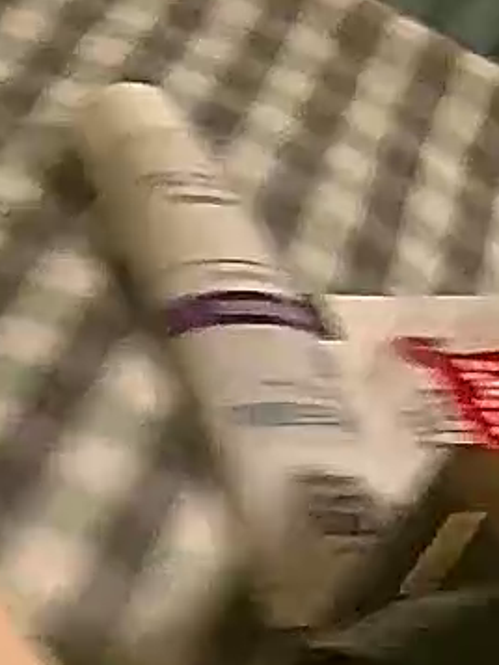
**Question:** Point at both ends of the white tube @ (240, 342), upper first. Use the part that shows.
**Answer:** (110, 85) and (350, 612)

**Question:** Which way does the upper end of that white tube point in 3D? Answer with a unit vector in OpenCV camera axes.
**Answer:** (-0.31, -0.75, 0.59)

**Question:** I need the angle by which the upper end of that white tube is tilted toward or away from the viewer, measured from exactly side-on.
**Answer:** away by 39°

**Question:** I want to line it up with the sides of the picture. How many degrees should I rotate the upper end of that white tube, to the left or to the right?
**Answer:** turn it right by 25°

